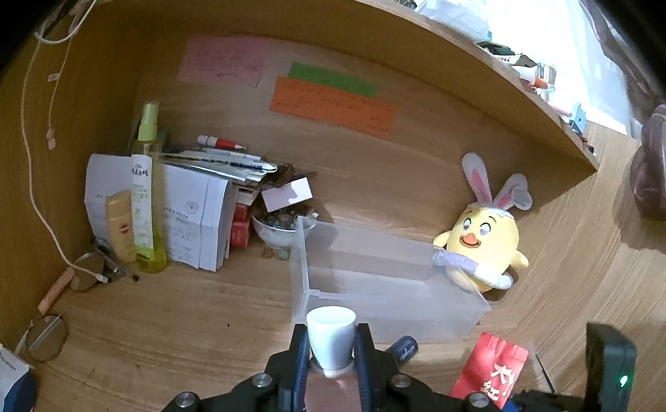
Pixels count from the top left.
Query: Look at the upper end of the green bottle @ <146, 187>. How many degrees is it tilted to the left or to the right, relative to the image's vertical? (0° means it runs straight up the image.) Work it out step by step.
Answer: Ends: upper <151, 101>; lower <155, 273>
Result: 1 degree left
